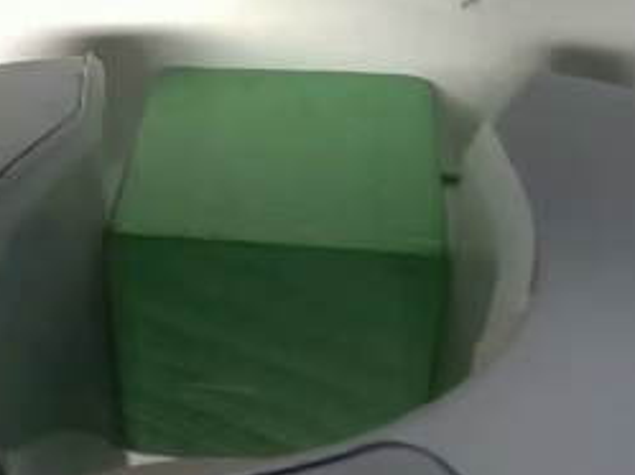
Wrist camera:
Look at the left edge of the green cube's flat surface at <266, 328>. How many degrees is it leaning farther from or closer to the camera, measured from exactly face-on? Farther from the camera by 5 degrees.
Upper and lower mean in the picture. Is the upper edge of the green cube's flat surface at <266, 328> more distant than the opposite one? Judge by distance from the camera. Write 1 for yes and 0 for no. 0
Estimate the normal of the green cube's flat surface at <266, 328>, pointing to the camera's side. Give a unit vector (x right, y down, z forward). [-0.03, 0.53, -0.85]
